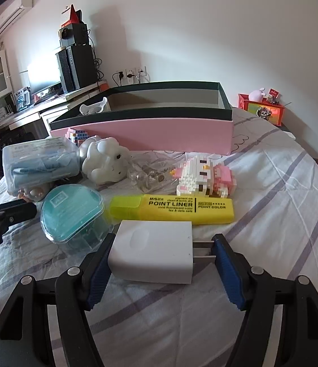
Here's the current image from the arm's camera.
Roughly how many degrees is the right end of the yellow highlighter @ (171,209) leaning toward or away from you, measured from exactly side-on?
toward by 7°
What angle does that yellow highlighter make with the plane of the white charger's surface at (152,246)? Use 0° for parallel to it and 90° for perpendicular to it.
0°
